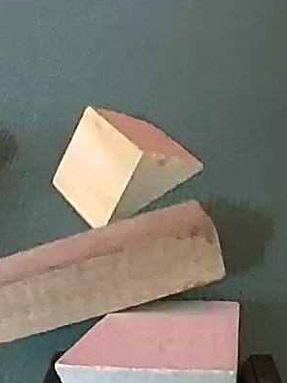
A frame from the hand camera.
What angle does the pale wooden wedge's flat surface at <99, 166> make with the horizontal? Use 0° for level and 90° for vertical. 48 degrees.
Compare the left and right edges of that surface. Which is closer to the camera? Right.
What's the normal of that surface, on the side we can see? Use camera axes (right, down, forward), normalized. (-0.70, -0.06, -0.71)
